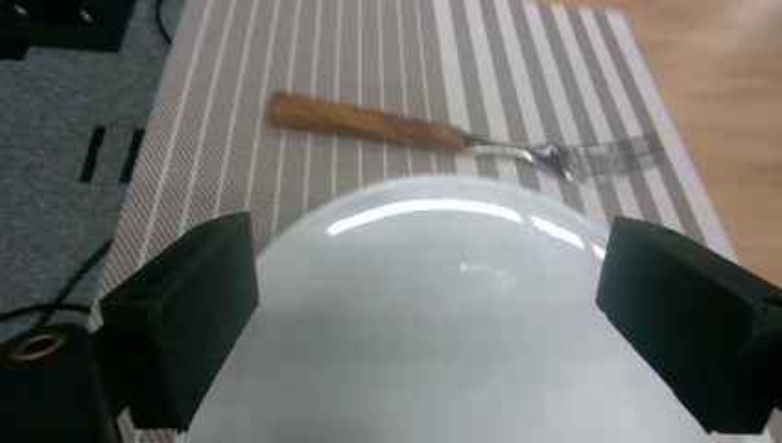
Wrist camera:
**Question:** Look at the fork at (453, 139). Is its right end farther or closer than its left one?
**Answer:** Farther

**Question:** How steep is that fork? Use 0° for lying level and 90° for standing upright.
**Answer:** 5 degrees

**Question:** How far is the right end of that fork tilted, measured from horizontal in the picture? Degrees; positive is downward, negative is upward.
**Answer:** 11

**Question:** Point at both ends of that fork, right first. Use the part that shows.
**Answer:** (656, 177) and (269, 105)

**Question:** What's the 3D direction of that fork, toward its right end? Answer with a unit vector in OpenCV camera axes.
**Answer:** x=0.97, y=0.13, z=0.21

